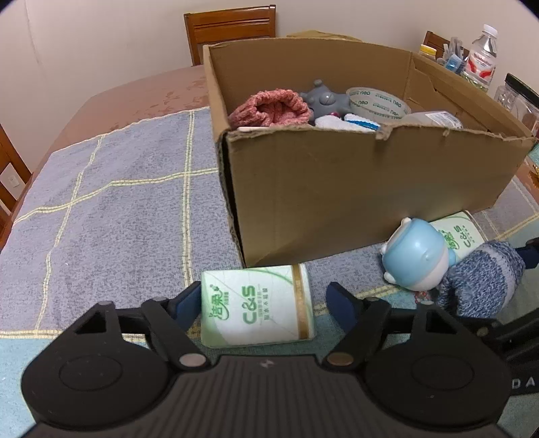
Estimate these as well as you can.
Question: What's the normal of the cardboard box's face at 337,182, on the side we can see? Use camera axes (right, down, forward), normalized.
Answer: [0.20, 0.77, -0.60]

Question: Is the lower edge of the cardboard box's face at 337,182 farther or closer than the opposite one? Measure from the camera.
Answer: Farther

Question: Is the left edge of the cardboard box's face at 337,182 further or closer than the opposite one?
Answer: Closer

